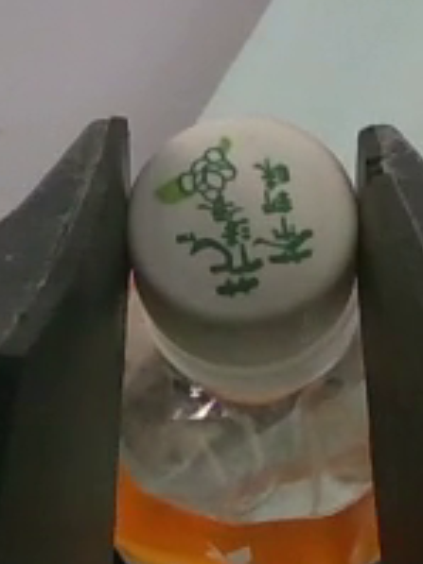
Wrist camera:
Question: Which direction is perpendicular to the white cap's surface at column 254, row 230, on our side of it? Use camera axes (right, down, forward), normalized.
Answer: x=-0.05, y=-0.04, z=-1.00

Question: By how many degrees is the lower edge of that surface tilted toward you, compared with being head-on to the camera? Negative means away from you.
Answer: 5

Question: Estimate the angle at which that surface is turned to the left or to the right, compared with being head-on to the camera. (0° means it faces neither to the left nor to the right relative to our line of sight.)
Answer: To the left by 1°.

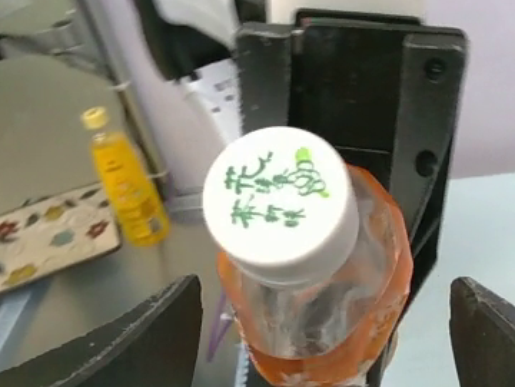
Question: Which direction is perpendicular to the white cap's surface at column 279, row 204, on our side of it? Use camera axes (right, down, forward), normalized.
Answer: x=-0.25, y=-0.34, z=-0.91

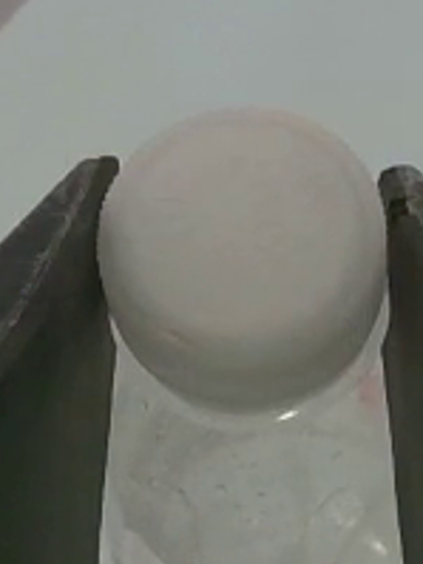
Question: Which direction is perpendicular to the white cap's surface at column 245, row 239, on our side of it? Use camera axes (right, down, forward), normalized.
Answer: x=-0.10, y=-0.37, z=-0.92

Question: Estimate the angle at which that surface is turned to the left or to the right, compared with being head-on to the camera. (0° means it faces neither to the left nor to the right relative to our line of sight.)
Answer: To the left by 4°.

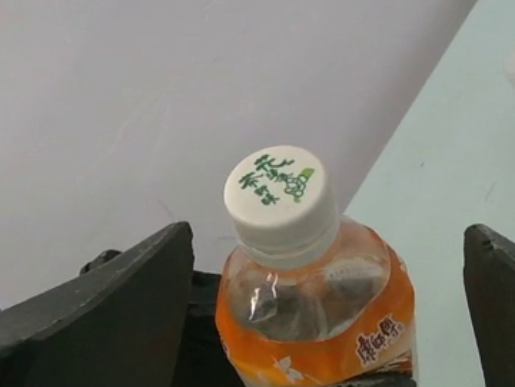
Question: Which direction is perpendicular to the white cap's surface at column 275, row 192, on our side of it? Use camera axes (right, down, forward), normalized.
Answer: x=-0.30, y=-0.48, z=-0.82

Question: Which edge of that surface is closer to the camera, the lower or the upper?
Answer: The lower edge.

